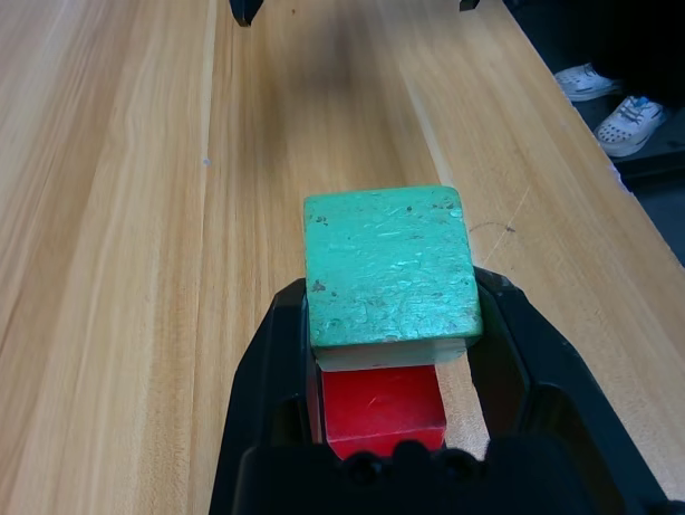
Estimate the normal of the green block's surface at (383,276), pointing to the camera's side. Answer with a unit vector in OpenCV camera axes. [-0.04, -0.41, -0.91]
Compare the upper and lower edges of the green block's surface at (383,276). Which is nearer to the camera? The lower edge.
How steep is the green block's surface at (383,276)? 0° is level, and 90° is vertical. 11 degrees.
